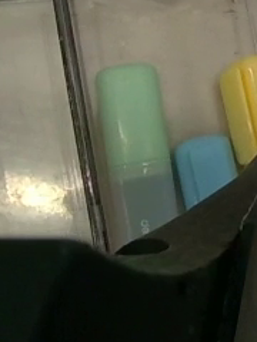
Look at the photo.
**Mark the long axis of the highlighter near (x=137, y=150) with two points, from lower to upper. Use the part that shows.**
(x=153, y=235) and (x=121, y=65)

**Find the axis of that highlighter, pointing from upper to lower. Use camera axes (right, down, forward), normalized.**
x=0.19, y=0.95, z=-0.25

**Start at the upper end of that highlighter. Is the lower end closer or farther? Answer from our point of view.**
Closer

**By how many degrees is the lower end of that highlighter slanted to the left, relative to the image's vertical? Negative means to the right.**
-11

